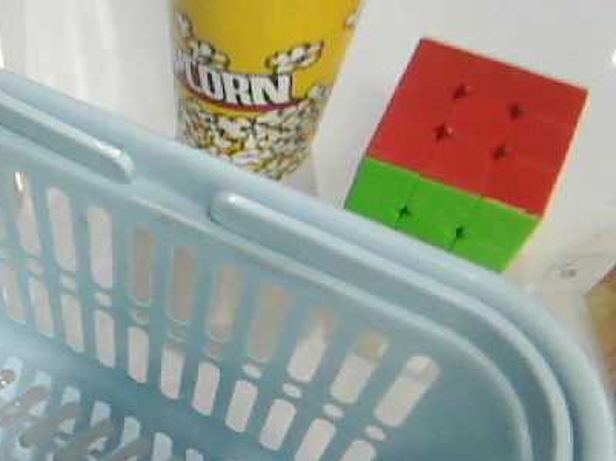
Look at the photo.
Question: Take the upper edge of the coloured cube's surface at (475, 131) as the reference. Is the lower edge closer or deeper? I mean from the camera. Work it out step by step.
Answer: Normal (right, down, forward): [0.19, -0.54, -0.82]
Result: Closer

